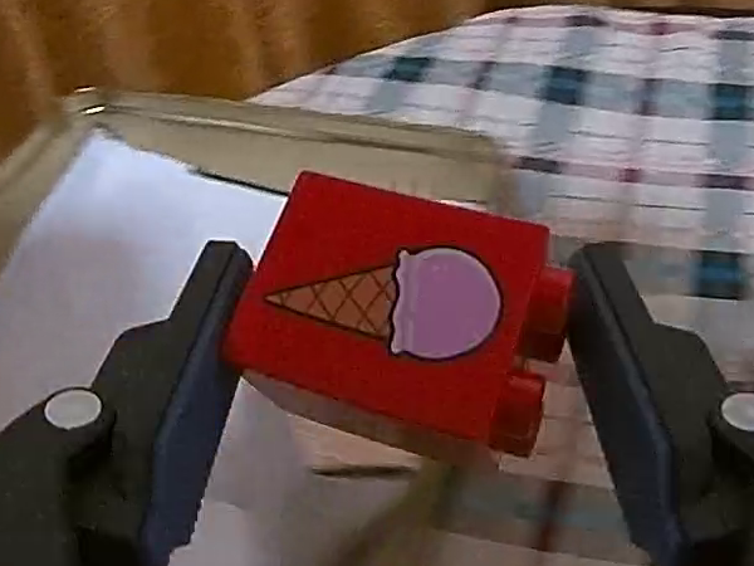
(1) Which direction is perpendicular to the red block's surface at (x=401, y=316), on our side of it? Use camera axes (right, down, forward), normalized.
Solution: [-0.16, -0.37, -0.91]
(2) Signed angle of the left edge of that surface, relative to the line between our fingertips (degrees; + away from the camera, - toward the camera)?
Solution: 8
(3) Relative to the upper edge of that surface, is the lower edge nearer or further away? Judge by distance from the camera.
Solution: Nearer
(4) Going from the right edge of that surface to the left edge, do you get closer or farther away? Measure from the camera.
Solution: Farther away
